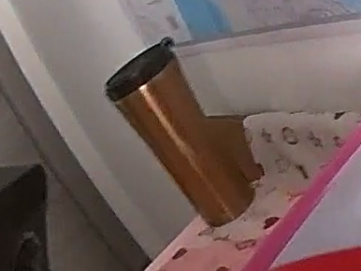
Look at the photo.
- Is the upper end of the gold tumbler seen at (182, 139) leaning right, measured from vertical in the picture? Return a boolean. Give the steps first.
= Ends: upper (131, 59); lower (237, 217)
Result: False
